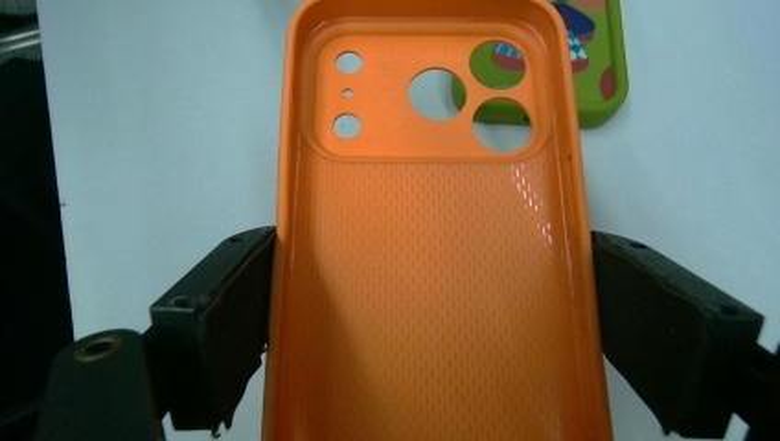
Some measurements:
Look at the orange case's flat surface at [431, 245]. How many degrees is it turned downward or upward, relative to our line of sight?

up by 9°

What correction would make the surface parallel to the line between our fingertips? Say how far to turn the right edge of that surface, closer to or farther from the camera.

turn it farther from the camera by 1°

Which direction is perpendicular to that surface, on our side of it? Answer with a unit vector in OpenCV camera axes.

(0.00, -0.21, -0.98)

